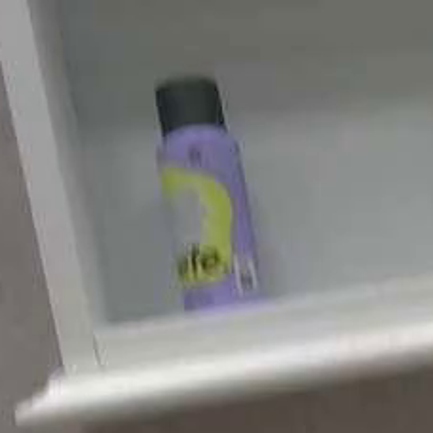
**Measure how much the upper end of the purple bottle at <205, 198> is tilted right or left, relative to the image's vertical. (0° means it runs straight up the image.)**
10 degrees left

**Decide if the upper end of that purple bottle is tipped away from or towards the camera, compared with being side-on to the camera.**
away

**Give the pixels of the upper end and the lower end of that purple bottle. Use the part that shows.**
<184, 79> and <225, 306>

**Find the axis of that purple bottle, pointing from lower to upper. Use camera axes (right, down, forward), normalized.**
x=-0.16, y=-0.95, z=0.26

